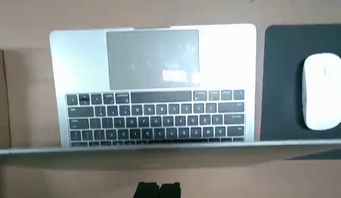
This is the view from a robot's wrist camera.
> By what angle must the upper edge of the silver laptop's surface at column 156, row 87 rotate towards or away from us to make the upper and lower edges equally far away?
turn it 3 degrees towards us
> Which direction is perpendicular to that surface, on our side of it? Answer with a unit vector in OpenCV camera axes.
x=-0.02, y=0.00, z=-1.00
